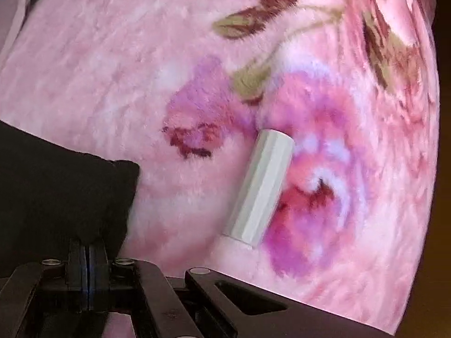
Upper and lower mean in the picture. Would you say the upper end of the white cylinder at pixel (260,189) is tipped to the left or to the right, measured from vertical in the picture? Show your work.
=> Ends: upper (280,132); lower (237,245)
Result: To the right.
